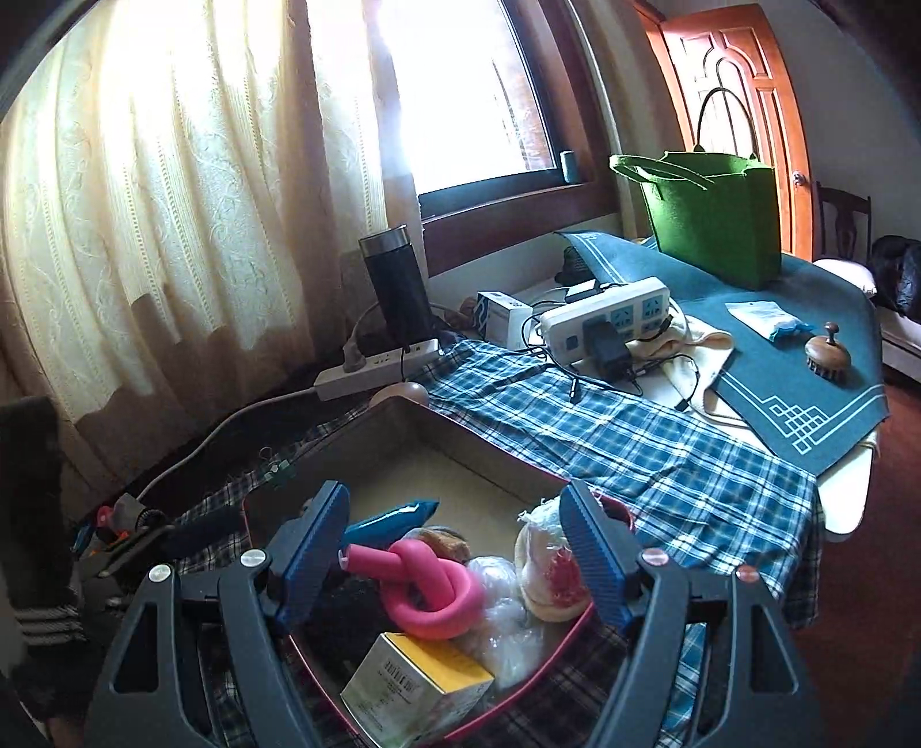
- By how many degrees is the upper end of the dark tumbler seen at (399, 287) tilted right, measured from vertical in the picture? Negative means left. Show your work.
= Ends: upper (382, 231); lower (416, 343)
Result: -17
